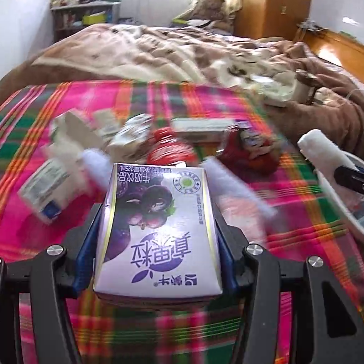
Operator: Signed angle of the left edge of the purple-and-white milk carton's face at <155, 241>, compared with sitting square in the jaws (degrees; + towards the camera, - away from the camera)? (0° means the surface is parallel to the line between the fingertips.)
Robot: 0
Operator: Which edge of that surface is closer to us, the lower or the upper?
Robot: Lower
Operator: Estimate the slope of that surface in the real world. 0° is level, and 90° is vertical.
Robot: 7 degrees
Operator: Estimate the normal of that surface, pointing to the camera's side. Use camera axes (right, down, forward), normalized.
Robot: [0.10, -0.60, -0.80]
